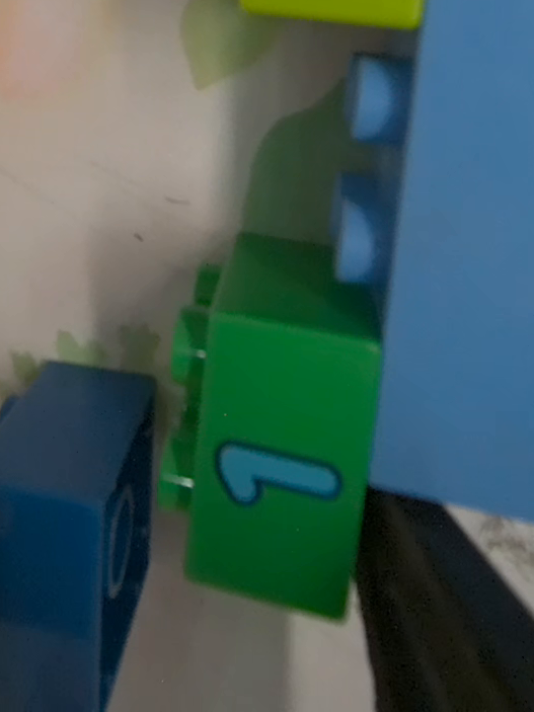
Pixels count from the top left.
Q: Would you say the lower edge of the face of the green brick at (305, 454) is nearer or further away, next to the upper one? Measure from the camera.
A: further away
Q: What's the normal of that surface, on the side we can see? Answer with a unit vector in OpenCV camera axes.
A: (-0.10, 0.42, -0.90)
